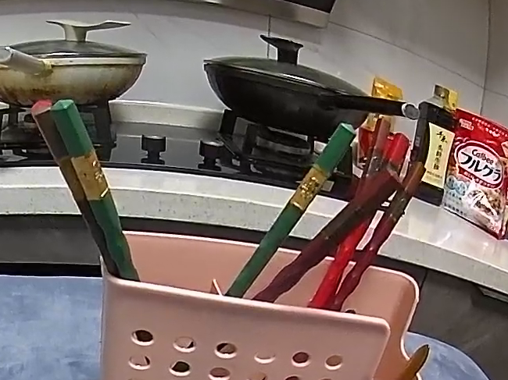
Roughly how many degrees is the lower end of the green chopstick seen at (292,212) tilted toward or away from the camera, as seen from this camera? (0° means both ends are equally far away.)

away from the camera by 15 deg

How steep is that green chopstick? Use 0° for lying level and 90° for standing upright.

69 deg

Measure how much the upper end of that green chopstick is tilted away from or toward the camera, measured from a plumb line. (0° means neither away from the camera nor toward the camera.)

0 deg

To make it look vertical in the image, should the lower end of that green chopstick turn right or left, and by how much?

turn it right by 35 deg

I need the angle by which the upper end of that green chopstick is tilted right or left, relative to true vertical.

right by 21 deg

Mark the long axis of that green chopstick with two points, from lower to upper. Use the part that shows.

(231,298) and (350,126)

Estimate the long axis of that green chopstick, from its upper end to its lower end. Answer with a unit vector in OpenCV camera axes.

x=-0.53, y=0.81, z=0.26

